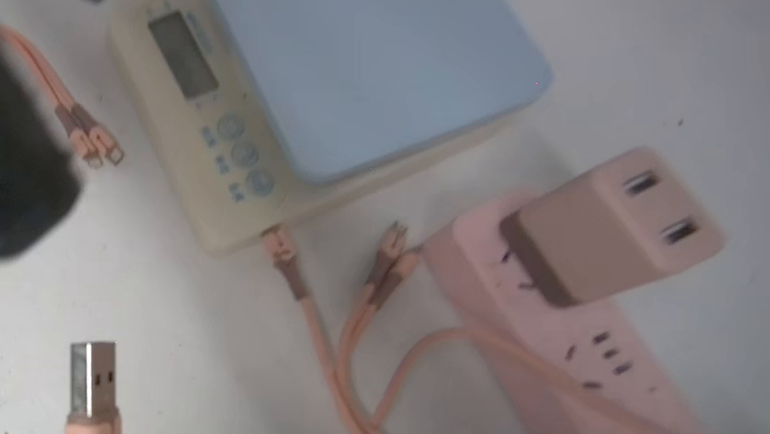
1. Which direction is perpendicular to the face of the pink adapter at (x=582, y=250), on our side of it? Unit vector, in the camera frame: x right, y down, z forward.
(-0.73, 0.36, -0.59)
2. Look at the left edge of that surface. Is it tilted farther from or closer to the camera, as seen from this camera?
Farther.
